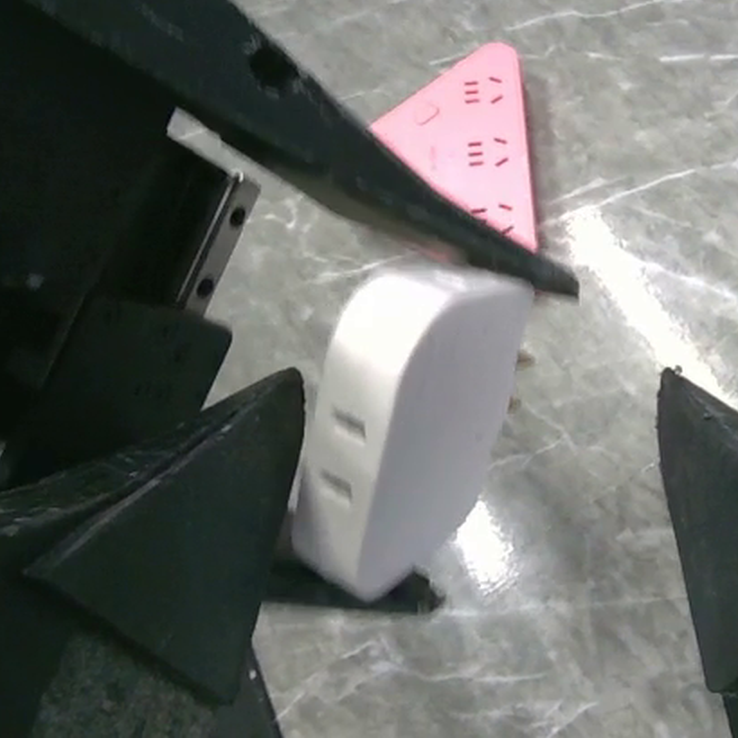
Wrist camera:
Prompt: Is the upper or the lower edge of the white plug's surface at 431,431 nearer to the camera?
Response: Upper.

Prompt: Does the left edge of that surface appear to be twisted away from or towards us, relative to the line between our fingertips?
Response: Towards.

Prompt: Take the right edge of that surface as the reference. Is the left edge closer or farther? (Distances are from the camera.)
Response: Closer.

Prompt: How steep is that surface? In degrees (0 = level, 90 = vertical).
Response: 85°.

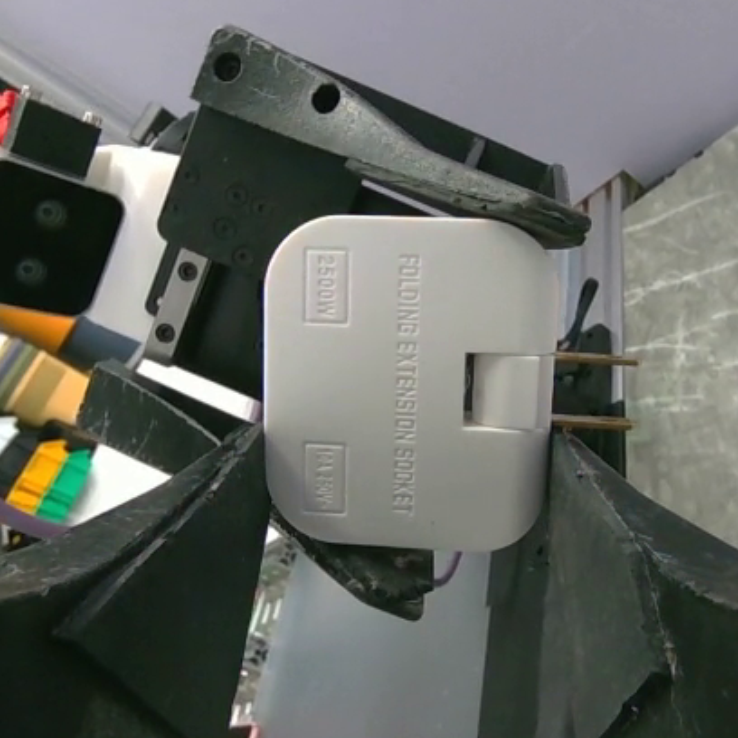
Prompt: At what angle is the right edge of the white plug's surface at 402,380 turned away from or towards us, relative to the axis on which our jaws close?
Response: 3° towards.

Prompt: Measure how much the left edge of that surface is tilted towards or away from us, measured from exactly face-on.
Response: 6° away.

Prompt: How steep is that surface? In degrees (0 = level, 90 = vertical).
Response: 67°.

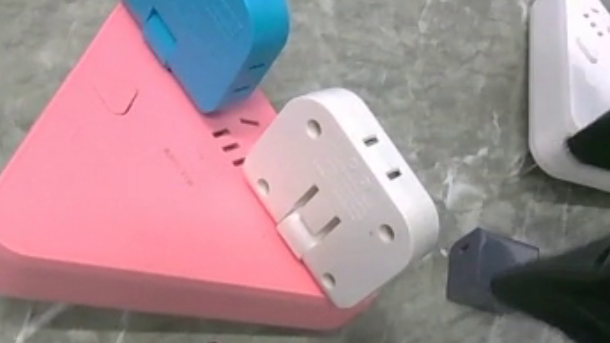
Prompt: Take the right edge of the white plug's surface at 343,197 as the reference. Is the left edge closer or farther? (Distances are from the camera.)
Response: Farther.

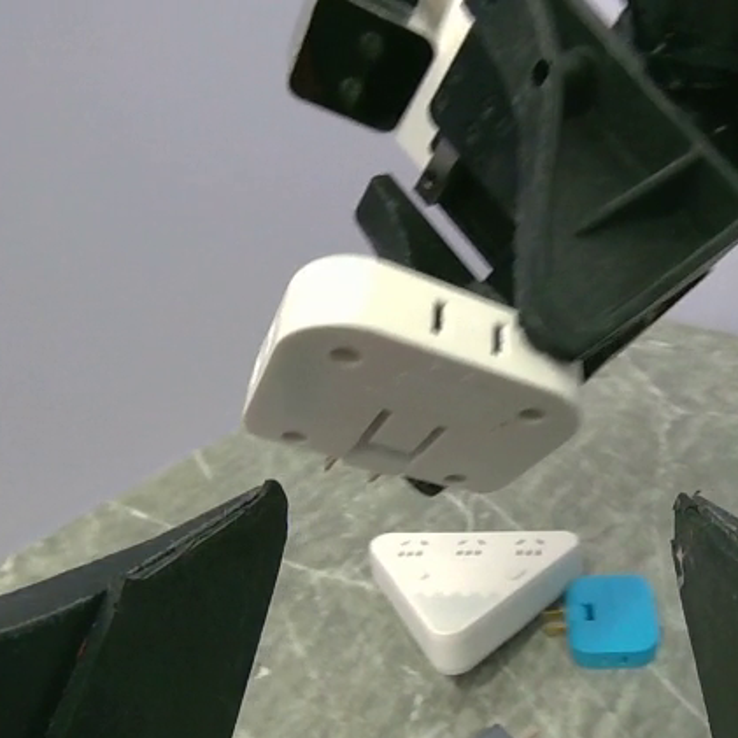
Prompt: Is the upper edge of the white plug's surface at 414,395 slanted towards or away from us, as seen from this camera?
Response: Towards.

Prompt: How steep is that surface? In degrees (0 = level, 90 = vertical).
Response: 64°.

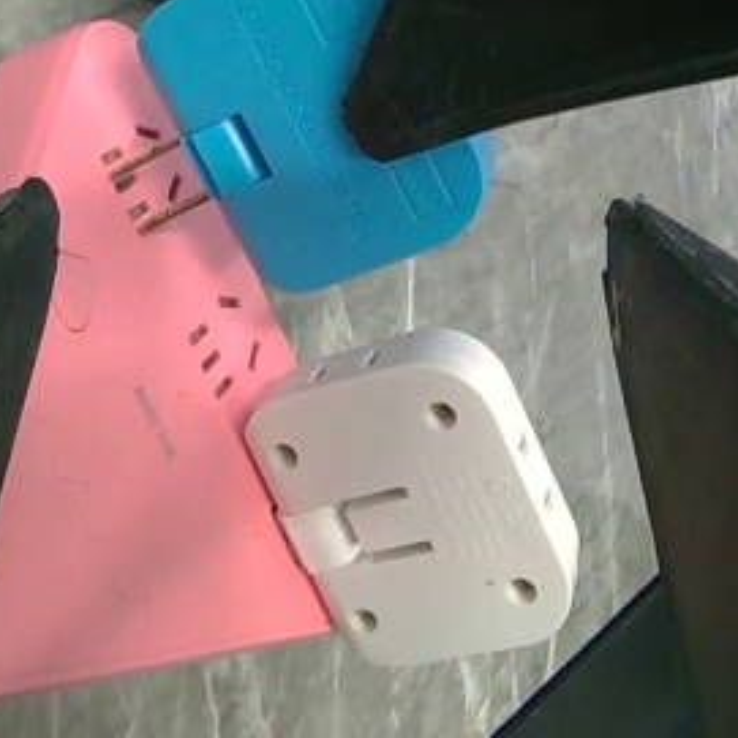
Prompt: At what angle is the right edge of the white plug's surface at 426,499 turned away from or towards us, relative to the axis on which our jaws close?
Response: 18° towards.

